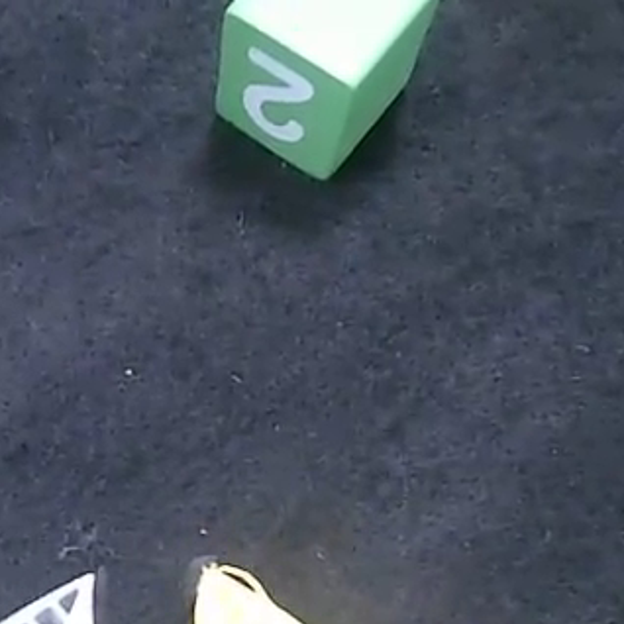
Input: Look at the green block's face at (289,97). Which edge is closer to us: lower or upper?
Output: The upper edge
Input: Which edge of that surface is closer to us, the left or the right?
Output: The right edge
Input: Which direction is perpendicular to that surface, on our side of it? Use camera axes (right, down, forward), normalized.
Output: [-0.53, 0.71, -0.46]
